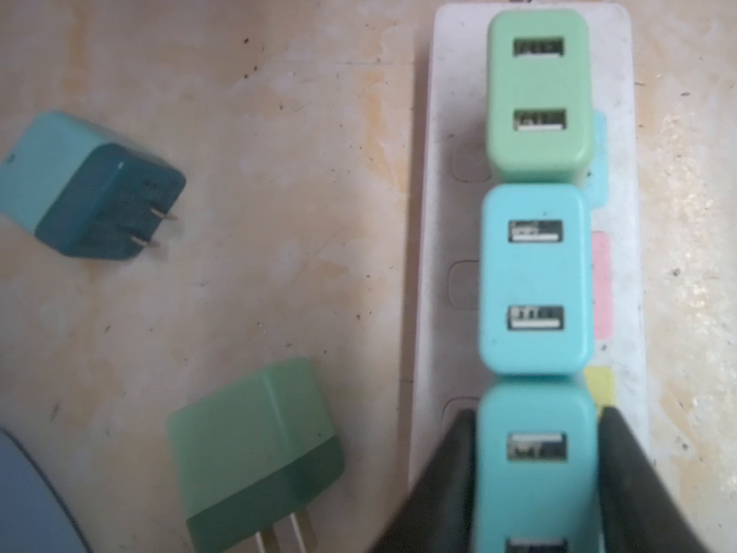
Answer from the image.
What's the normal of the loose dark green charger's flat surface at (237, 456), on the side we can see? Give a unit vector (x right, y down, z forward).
(-0.43, -0.07, -0.90)
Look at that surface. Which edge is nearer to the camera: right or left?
The right edge
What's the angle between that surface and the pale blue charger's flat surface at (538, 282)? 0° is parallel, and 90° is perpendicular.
2 degrees
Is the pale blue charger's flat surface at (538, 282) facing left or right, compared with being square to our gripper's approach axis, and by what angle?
0 degrees
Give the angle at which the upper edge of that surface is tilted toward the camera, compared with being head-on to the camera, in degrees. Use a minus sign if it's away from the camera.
-2
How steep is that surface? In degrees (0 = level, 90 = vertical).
2 degrees
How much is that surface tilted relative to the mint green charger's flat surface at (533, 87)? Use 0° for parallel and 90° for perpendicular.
1 degree
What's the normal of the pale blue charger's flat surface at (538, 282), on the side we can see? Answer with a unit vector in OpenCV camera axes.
(-0.40, -0.07, -0.91)
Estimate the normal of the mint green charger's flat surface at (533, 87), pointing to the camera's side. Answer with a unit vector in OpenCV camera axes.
(-0.42, -0.08, -0.90)
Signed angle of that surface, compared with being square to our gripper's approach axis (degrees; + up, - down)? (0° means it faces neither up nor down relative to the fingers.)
39
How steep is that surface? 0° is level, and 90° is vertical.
2 degrees
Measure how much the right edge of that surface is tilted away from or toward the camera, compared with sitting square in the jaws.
1 degree toward the camera
